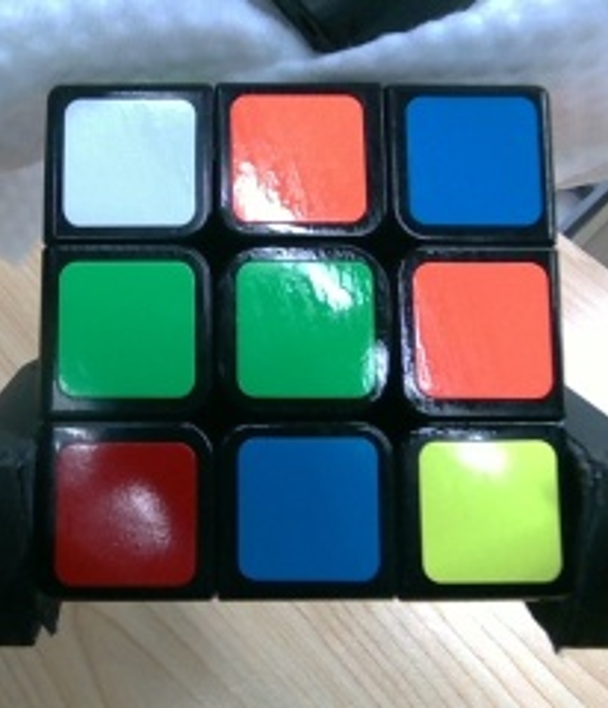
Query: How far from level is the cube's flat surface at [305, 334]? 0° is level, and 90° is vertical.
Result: 54°.
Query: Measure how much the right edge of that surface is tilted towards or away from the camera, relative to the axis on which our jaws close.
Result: 2° towards.
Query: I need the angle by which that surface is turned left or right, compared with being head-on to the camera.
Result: 6° right.
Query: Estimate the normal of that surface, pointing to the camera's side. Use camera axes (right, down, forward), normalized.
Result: [0.10, 0.02, -0.99]
